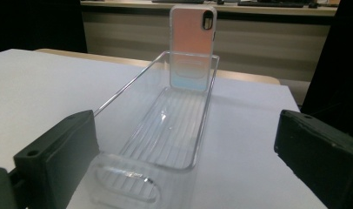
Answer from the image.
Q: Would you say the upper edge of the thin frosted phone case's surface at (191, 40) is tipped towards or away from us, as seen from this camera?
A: towards
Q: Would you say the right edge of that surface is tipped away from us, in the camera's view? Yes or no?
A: no
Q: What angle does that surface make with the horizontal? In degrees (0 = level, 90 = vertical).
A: 89 degrees
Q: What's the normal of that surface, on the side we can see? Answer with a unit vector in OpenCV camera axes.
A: (-0.22, 0.54, -0.81)
